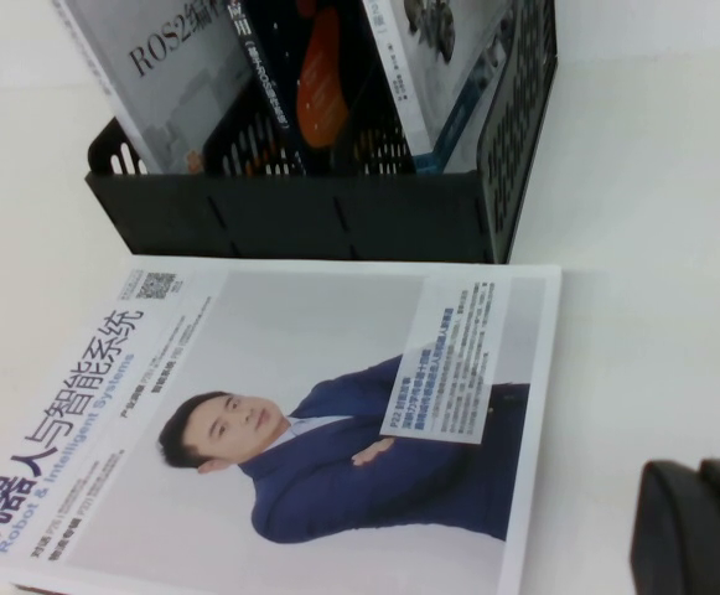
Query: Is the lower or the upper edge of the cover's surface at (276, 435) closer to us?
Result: Lower.
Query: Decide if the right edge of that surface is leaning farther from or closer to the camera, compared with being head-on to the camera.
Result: Closer.
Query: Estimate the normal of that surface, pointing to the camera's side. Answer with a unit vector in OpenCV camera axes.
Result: x=-0.22, y=-0.68, z=-0.69
